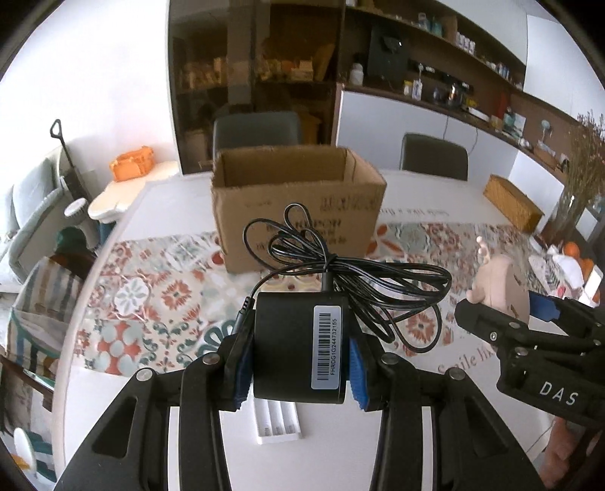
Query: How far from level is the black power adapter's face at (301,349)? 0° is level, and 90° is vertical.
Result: 28 degrees
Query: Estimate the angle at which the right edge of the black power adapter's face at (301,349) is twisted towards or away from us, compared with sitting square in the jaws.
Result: towards by 6 degrees
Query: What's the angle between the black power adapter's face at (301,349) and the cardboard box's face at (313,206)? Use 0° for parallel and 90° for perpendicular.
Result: 67 degrees
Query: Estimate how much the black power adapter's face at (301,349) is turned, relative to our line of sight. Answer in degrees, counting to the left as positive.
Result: 5
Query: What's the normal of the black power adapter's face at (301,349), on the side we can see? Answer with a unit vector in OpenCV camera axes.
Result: [-0.08, -0.35, -0.93]
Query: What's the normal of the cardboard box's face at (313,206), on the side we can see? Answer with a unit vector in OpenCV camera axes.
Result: [0.20, 0.69, -0.70]
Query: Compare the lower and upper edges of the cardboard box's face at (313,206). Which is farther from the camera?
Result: lower
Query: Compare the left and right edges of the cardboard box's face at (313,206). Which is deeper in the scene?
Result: right
